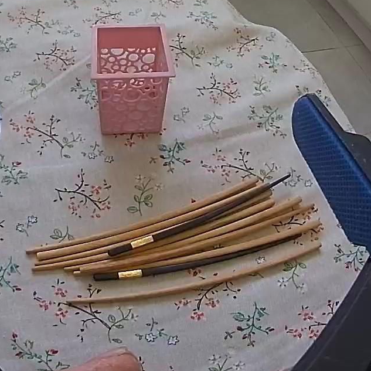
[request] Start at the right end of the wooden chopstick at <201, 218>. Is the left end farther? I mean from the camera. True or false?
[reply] false
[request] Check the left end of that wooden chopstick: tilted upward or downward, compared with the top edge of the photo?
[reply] downward
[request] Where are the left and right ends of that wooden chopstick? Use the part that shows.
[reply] <107, 253> and <290, 173>
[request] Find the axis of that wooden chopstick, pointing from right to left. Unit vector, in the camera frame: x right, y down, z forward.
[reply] x=-0.87, y=0.36, z=-0.33
